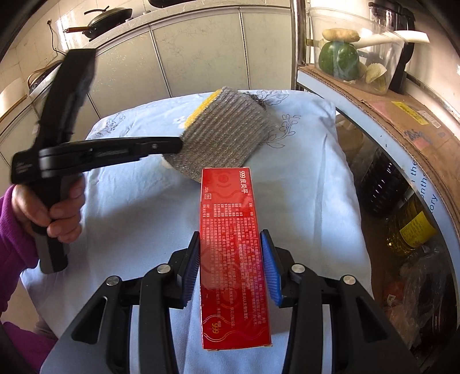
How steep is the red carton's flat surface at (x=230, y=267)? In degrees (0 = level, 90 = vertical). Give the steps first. Normal (right, down, forward): [-0.02, -0.60, -0.80]
Up: [-0.13, -0.62, -0.78]
Result: 7°
